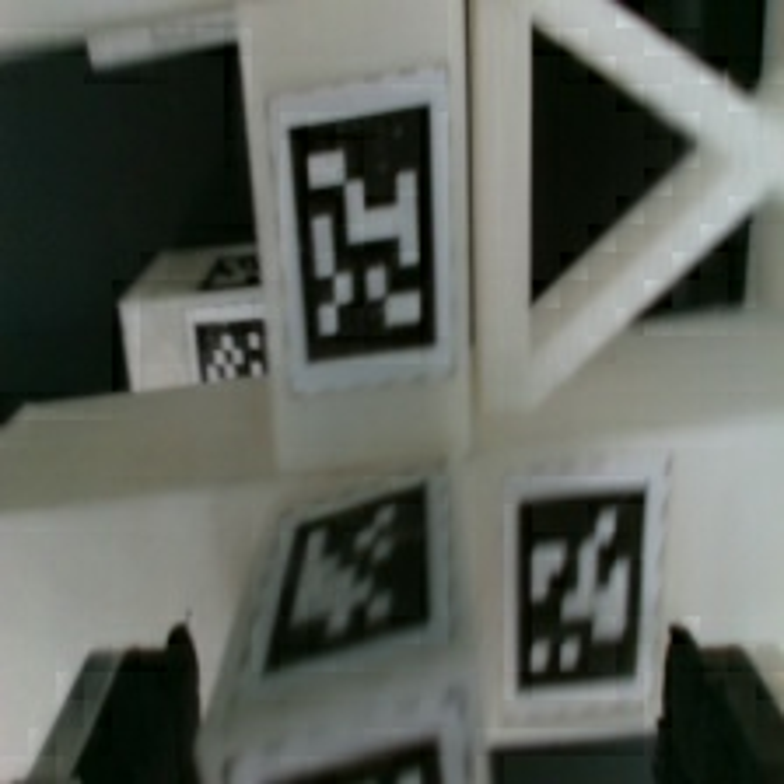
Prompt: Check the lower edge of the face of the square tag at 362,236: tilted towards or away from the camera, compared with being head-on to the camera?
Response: Away from the camera.

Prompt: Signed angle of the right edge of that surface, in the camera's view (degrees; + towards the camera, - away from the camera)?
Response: 4

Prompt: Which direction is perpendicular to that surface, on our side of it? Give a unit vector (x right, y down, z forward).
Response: x=-0.02, y=0.35, z=-0.94

